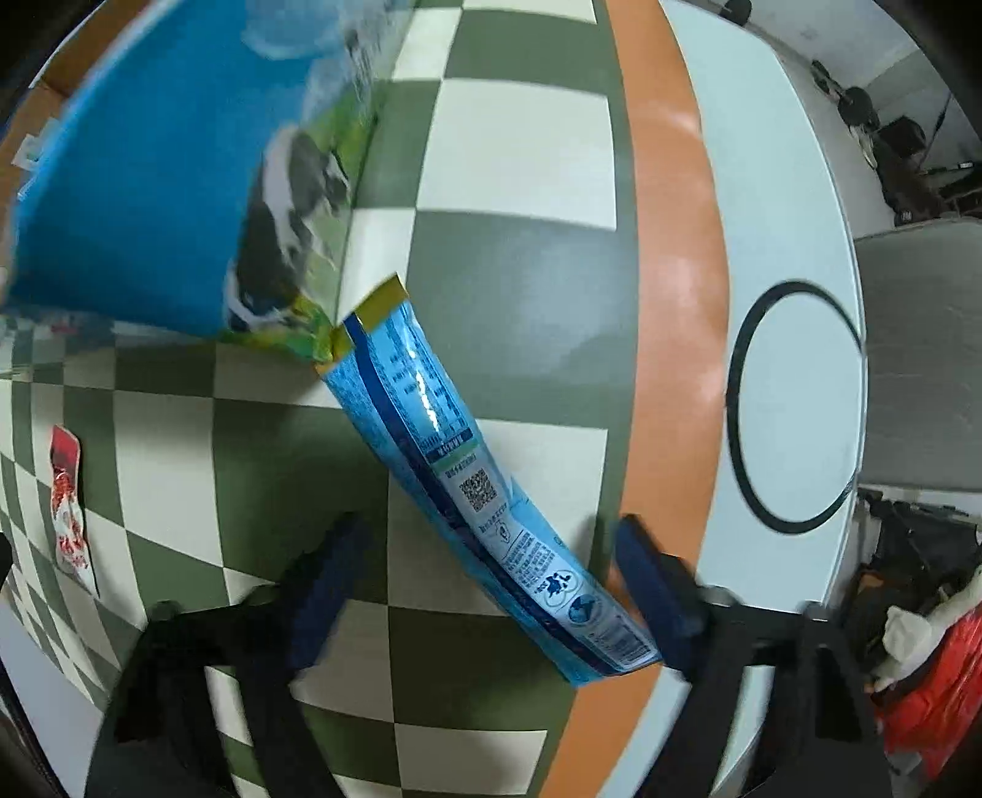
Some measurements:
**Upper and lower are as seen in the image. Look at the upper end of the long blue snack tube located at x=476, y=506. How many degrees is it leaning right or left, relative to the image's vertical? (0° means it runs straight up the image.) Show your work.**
Ends: upper x=340, y=311; lower x=625, y=688
Result: 37 degrees left

